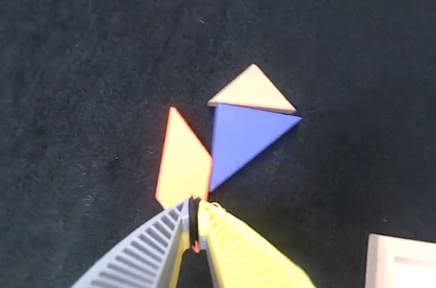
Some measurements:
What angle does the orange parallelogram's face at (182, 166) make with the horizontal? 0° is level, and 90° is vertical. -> 6°
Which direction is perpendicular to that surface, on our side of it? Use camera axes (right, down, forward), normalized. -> (0.07, -0.17, -0.98)
